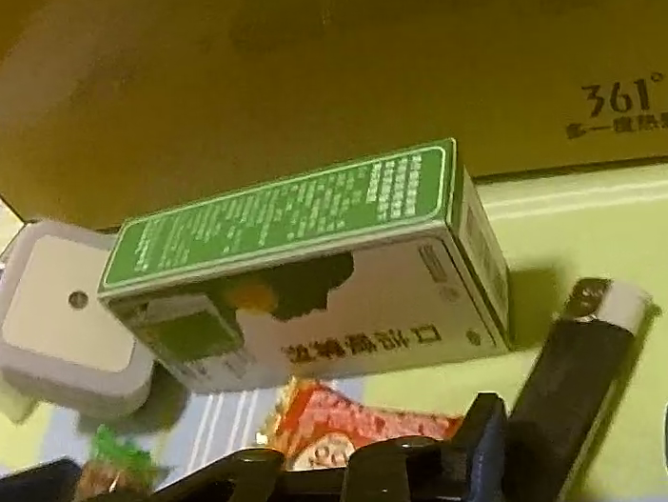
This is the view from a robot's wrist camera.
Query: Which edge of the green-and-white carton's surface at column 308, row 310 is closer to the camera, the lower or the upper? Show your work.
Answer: Normal (right, down, forward): x=-0.17, y=0.73, z=-0.67
Result: Upper.
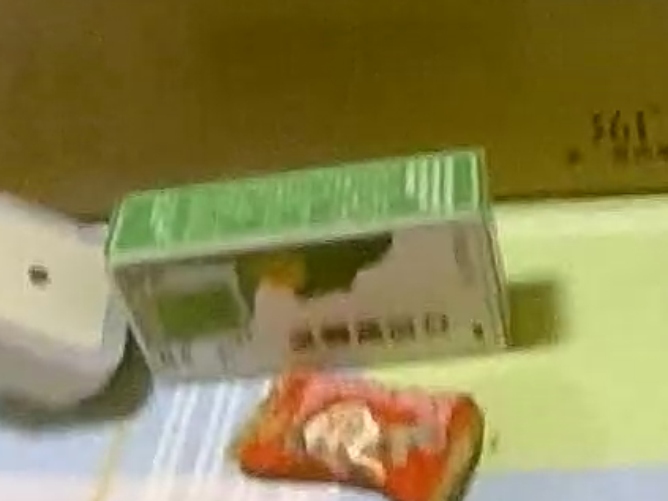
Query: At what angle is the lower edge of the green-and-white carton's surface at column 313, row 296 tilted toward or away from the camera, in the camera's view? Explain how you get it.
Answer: Normal (right, down, forward): x=-0.08, y=0.64, z=-0.77
Result: Away by 42 degrees.
